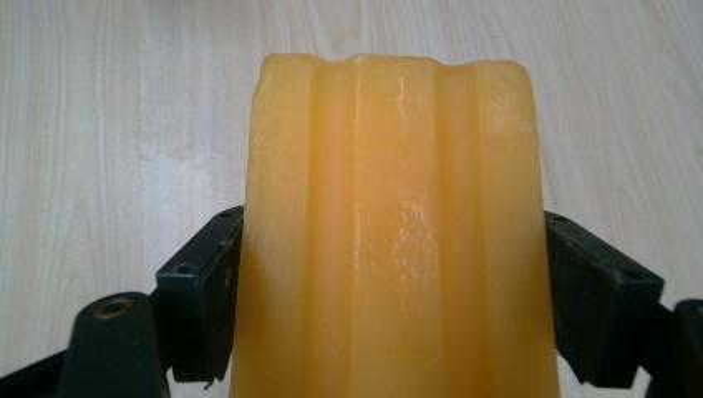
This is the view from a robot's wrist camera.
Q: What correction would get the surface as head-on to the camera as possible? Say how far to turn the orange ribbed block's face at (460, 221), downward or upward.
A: Turn it 5° down
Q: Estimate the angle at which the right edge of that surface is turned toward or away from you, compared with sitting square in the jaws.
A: 0°
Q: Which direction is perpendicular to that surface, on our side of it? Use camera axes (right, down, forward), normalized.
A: [0.00, -0.15, -0.99]
